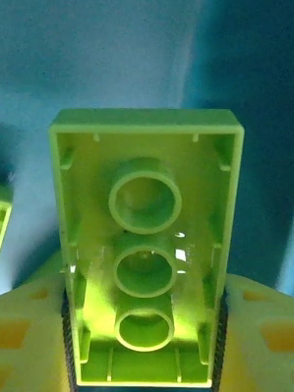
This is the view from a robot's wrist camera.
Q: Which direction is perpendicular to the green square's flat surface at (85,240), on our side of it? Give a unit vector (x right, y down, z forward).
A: x=0.02, y=0.42, z=-0.91
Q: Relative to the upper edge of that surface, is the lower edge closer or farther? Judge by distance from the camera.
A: farther
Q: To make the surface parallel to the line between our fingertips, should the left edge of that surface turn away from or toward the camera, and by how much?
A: turn it away from the camera by 1 deg
